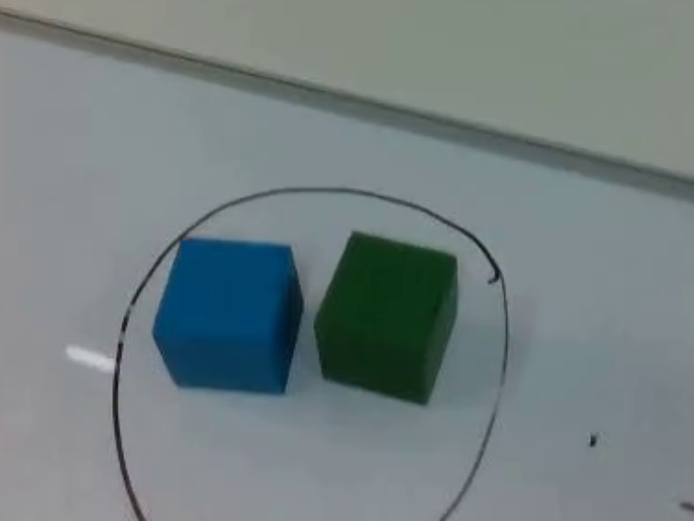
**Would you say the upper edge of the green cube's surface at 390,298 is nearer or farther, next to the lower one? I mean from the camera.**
Farther

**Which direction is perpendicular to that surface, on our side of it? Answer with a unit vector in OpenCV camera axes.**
(-0.07, -0.55, -0.83)

